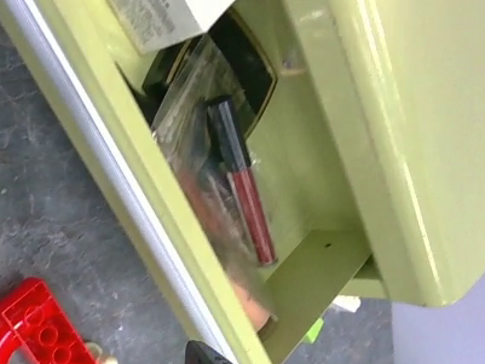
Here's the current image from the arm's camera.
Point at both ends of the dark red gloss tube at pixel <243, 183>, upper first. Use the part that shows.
<216, 99> and <269, 265>
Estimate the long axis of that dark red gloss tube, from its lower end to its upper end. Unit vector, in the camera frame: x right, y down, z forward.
x=-0.28, y=-0.85, z=-0.44
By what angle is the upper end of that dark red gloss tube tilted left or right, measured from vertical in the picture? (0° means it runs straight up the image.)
Left by 18 degrees
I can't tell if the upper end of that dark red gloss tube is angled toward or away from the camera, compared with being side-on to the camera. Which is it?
Toward
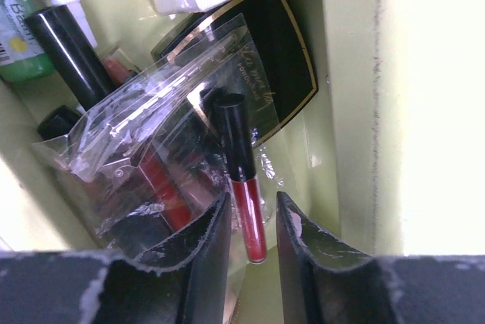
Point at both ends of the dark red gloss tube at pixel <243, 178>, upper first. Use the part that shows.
<227, 94> and <260, 263>
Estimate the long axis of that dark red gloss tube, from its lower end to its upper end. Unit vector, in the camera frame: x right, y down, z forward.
x=-0.16, y=-0.86, z=-0.48
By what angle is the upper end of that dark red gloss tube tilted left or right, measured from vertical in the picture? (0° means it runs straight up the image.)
Left by 11 degrees
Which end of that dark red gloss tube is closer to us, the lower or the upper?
Upper
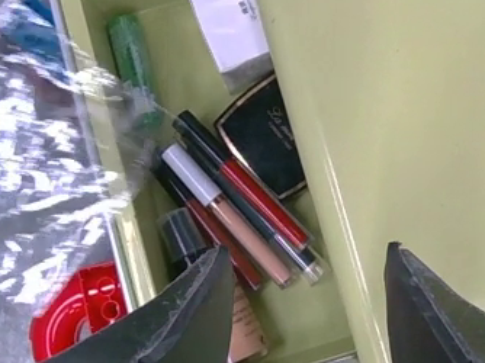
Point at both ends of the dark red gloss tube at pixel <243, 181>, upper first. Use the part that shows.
<179, 115> and <306, 246>
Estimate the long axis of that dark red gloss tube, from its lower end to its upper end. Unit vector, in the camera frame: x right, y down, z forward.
x=-0.69, y=-0.71, z=0.10
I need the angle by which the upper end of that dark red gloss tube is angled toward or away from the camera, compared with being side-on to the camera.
Away by 6 degrees
